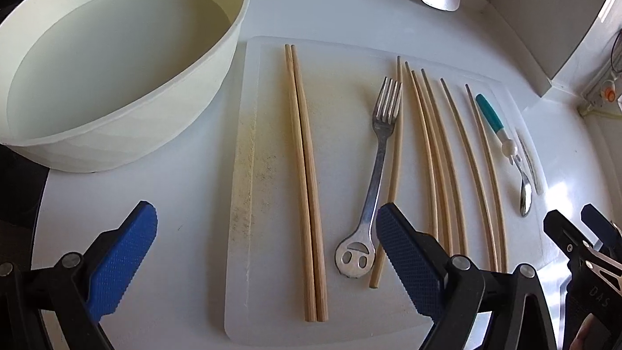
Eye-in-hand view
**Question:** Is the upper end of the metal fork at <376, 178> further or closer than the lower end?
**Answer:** Further.

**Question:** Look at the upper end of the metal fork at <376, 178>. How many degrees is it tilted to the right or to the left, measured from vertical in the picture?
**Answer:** 11 degrees right.

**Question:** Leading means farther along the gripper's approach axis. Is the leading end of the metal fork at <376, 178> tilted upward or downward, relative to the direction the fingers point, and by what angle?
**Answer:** 43 degrees up.

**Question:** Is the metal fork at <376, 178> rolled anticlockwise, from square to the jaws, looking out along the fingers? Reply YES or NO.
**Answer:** NO

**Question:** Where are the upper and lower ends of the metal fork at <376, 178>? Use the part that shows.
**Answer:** <390, 77> and <351, 277>

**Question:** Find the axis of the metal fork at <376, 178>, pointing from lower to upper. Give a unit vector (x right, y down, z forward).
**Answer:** (0.28, -0.87, 0.41)

